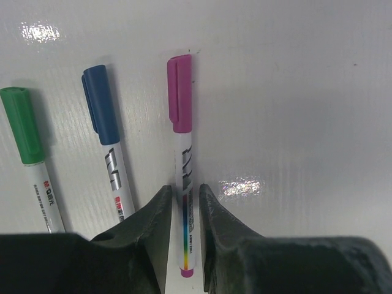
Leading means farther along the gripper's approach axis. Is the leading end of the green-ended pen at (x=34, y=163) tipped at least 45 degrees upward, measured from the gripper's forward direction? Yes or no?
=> Yes.
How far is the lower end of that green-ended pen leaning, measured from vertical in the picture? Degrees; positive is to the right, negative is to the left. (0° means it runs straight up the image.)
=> 16
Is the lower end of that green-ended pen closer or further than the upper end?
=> Further.
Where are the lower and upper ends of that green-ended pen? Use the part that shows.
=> (x=55, y=235) and (x=12, y=87)
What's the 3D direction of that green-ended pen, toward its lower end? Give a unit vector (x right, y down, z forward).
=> (0.07, 0.95, 0.29)
